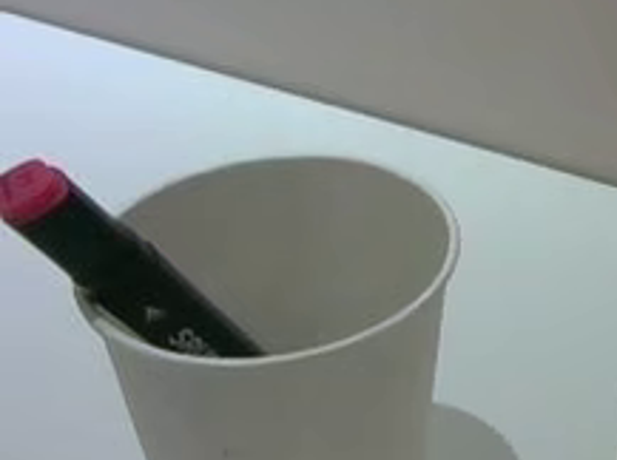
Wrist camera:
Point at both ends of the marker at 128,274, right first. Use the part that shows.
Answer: 238,372 and 9,168
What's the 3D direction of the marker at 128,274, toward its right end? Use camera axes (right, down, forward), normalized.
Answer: [0.49, 0.61, 0.62]
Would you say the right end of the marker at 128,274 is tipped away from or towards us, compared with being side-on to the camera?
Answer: away from us
